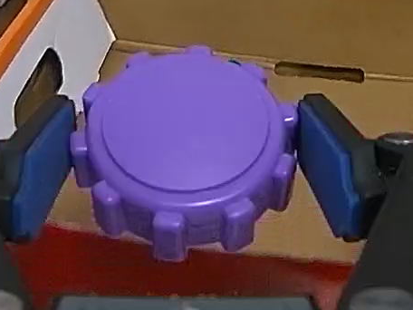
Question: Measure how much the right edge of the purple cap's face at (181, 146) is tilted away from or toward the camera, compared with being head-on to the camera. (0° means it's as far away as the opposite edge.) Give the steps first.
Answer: Normal (right, down, forward): (-0.04, -0.52, -0.85)
Result: 4° toward the camera

